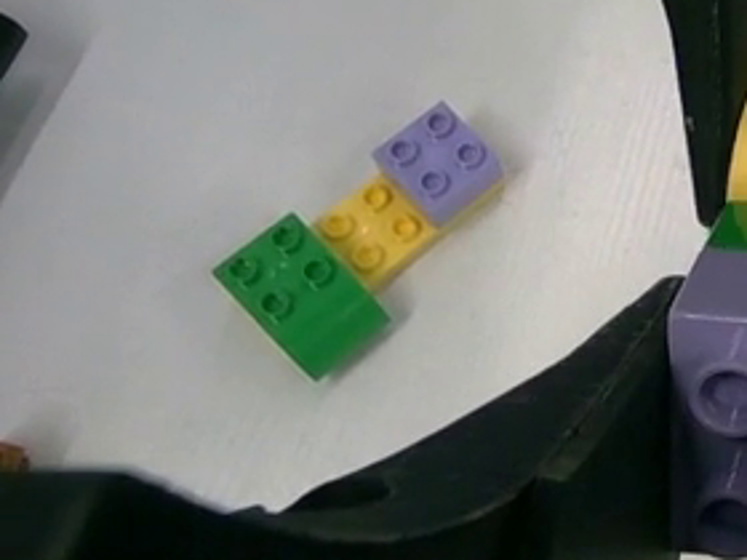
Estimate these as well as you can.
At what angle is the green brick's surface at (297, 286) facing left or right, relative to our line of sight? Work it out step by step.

Normal (right, down, forward): (-0.09, -0.25, -0.96)
Result: 9 degrees left.

